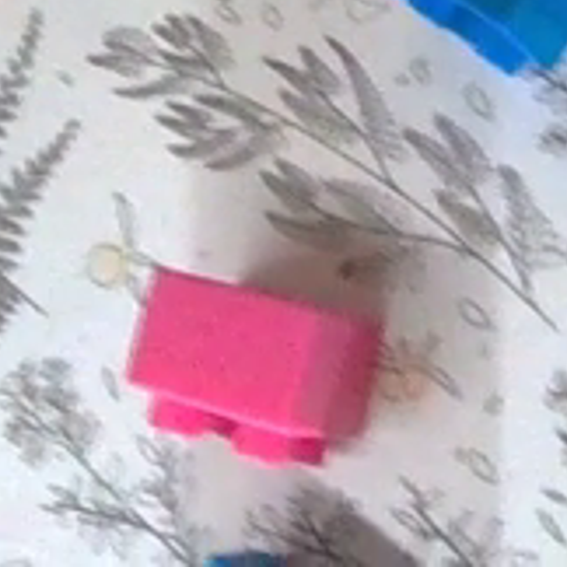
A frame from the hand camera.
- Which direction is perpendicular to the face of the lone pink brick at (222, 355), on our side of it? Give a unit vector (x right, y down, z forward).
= (-0.40, -0.16, -0.90)
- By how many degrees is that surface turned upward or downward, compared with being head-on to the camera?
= 8 deg up
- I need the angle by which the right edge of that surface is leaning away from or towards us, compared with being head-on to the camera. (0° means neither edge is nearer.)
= 26 deg towards
